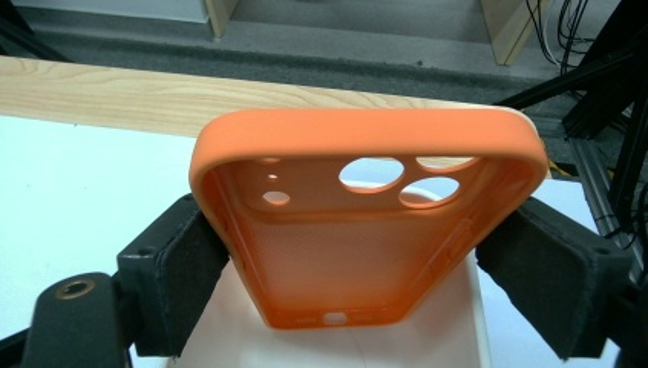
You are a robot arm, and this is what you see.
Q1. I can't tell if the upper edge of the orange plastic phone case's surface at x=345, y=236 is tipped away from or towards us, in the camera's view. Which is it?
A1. towards

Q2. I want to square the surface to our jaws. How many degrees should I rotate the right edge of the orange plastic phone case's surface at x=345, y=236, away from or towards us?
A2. turn it towards us by 2 degrees

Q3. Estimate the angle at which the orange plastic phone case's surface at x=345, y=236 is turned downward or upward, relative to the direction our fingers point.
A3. down by 35 degrees

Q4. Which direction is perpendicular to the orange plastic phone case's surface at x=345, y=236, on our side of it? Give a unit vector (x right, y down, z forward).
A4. [0.03, 0.79, -0.61]

